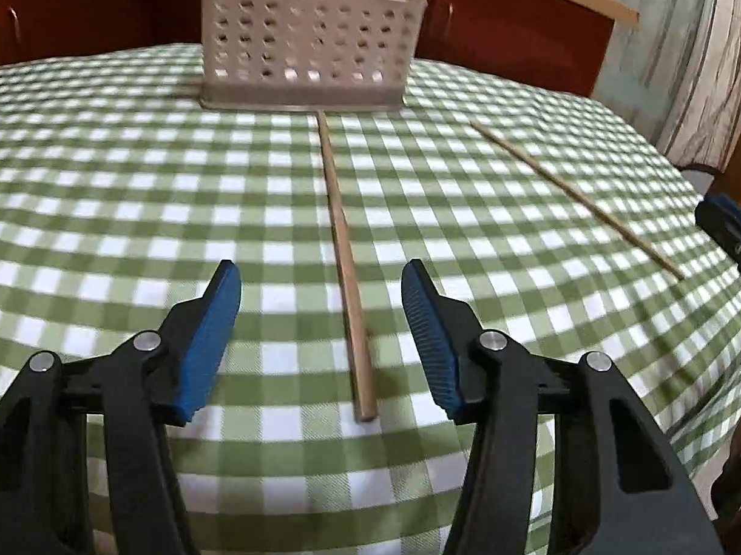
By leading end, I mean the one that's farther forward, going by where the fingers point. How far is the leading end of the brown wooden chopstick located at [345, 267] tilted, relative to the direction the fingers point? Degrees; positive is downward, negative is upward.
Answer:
-19
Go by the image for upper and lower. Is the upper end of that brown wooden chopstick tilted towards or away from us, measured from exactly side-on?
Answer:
away
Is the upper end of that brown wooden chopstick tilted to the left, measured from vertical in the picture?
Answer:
yep
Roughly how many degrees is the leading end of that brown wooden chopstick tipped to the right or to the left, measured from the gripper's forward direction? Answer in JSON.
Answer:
{"direction": "left", "degrees": 4}
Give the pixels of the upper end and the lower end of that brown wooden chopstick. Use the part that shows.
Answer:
[320, 111] and [370, 420]
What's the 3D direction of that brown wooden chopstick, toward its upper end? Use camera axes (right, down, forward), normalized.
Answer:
(-0.17, -0.76, 0.63)
